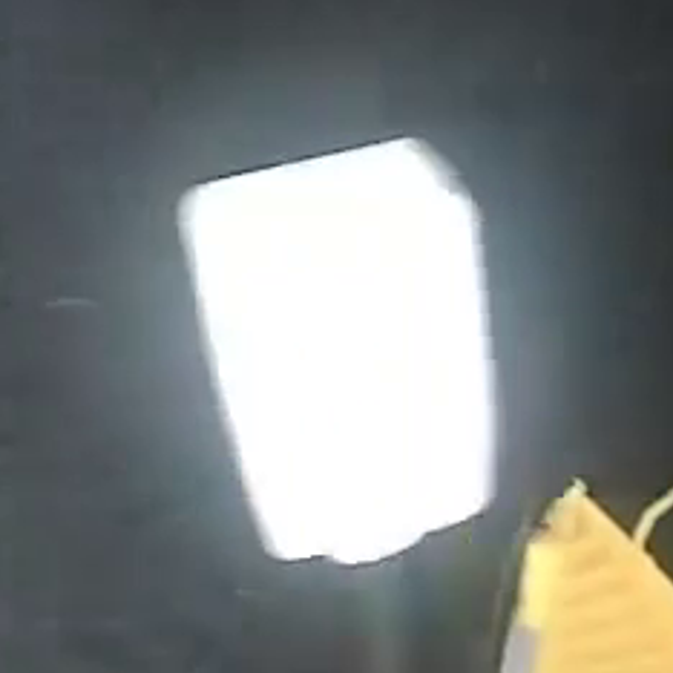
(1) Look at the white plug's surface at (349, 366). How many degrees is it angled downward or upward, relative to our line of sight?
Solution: Down by 31°.
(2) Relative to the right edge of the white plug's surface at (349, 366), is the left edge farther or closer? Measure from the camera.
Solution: Closer.
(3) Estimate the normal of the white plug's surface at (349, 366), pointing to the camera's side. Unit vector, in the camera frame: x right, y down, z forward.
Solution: (0.18, 0.48, -0.86)
